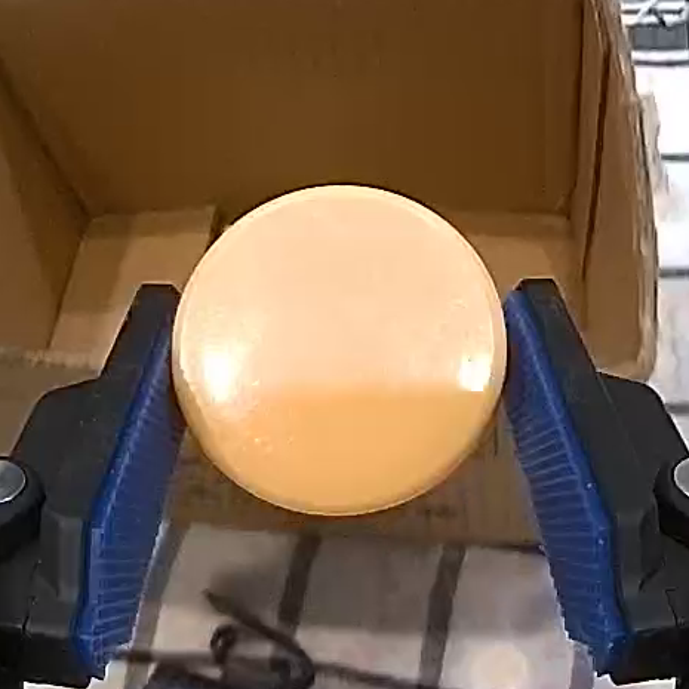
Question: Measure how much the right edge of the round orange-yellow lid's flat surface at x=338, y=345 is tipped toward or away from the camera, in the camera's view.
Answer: 1° toward

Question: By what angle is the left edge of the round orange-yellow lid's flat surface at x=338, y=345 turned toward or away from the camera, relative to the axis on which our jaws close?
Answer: 1° away

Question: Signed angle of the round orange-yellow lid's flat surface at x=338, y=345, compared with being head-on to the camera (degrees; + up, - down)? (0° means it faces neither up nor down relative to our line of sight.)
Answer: 21

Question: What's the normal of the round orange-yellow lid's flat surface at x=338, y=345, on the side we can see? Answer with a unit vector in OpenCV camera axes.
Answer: [-0.02, -0.36, -0.93]

